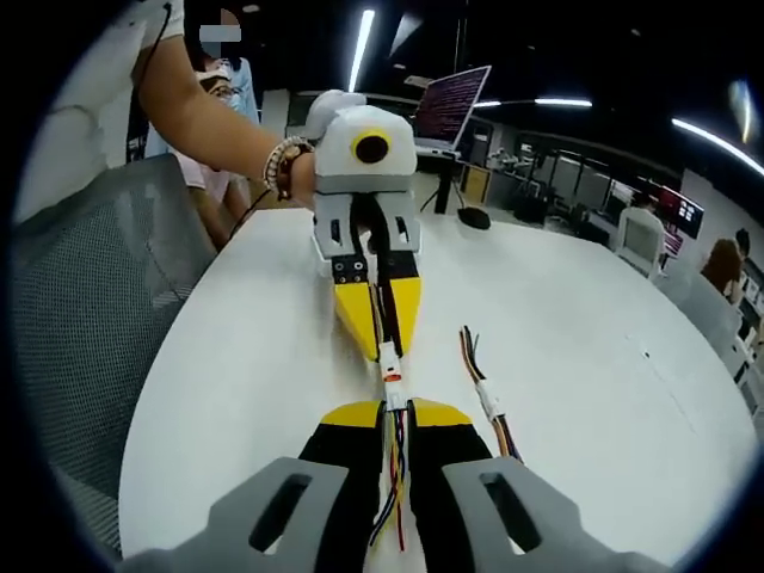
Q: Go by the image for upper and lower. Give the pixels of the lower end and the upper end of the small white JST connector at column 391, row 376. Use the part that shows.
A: column 398, row 409 and column 385, row 342
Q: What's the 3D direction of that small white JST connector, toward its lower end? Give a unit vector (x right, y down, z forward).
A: (0.12, 0.64, -0.76)
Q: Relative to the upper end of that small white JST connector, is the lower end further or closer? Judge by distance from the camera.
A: closer
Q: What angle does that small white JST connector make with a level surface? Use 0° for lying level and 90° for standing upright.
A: 7 degrees
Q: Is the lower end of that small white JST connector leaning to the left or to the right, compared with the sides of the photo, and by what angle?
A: to the right by 10 degrees
